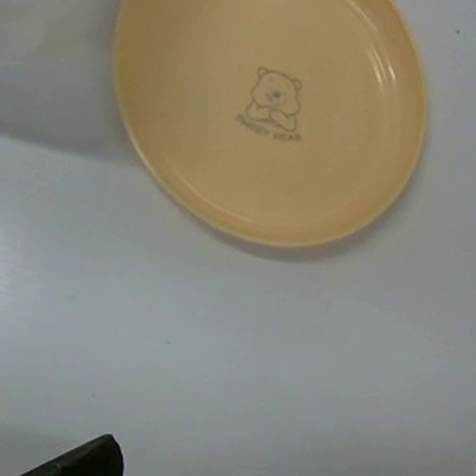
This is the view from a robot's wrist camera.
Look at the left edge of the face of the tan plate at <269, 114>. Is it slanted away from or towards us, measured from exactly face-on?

Towards us

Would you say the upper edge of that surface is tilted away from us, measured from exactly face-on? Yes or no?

Yes

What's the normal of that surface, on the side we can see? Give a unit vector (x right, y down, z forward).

(0.20, -0.17, -0.97)

